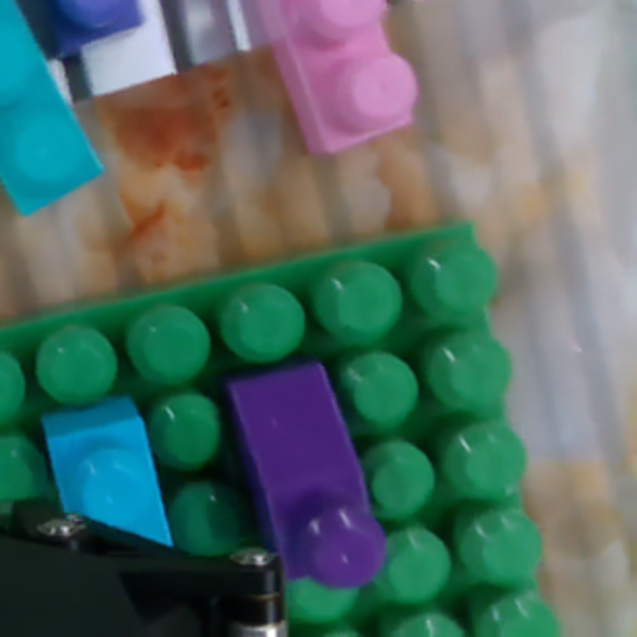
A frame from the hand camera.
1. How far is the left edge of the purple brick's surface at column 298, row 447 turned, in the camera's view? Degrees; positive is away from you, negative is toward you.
-7
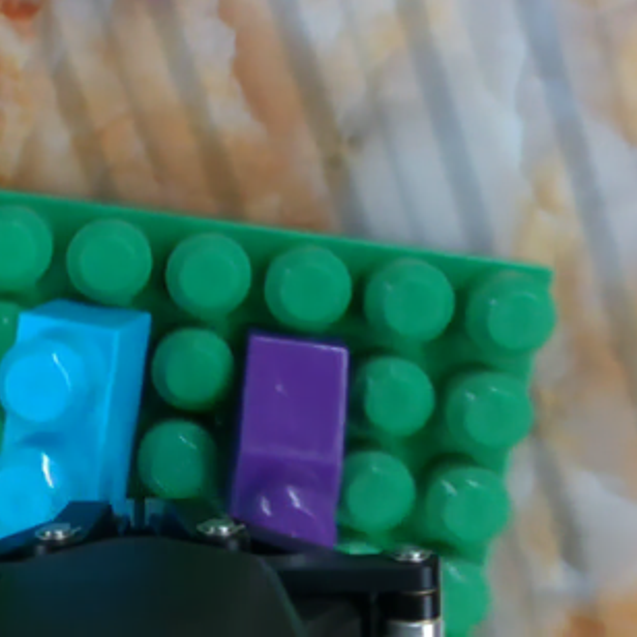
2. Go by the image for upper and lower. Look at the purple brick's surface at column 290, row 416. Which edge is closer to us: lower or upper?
the lower edge
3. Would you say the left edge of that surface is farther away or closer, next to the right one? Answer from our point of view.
closer
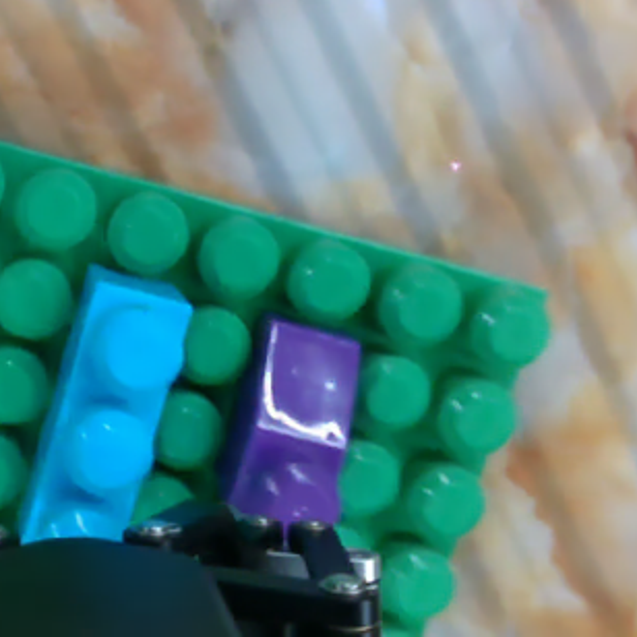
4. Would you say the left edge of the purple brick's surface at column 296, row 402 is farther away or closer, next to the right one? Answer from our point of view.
closer
